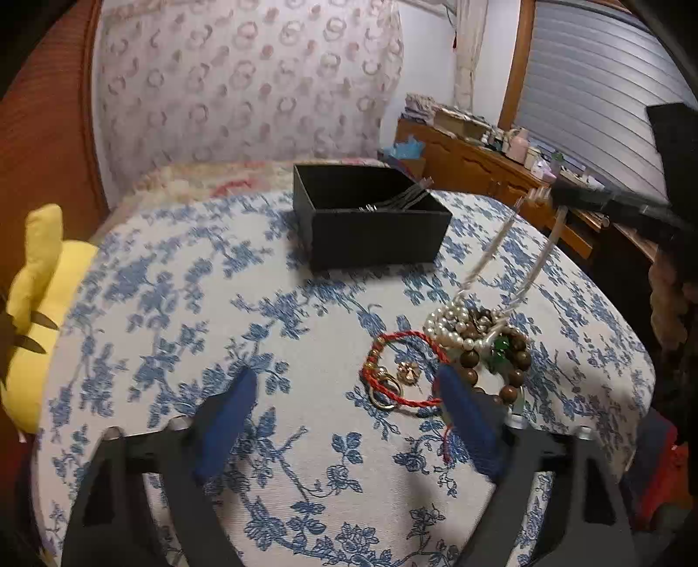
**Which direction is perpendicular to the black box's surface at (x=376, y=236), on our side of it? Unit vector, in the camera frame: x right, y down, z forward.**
x=0.28, y=0.67, z=-0.69

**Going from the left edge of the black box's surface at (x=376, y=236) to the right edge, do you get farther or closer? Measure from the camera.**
farther

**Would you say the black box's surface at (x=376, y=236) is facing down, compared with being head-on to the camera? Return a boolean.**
true

